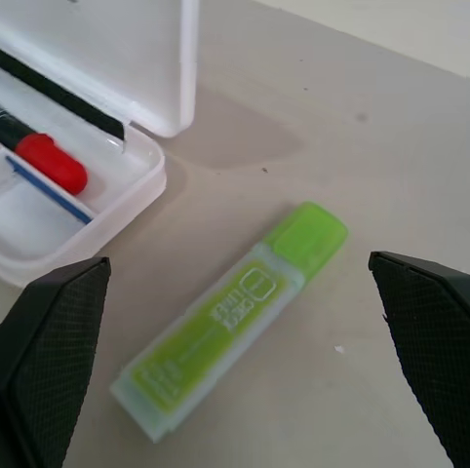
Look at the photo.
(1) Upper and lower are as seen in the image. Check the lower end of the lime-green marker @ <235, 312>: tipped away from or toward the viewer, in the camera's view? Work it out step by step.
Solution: Ends: lower <132, 417>; upper <330, 213>
Axis, upper to lower (right, down, forward): (-0.64, 0.57, -0.52)
Result: toward
